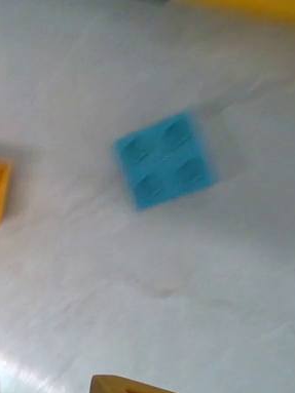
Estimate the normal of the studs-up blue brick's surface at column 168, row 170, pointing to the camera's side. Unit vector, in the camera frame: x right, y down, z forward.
x=-0.04, y=-0.09, z=-1.00
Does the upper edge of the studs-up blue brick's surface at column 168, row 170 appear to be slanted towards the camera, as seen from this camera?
No
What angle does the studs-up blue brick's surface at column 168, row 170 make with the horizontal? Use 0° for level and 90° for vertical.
1 degree
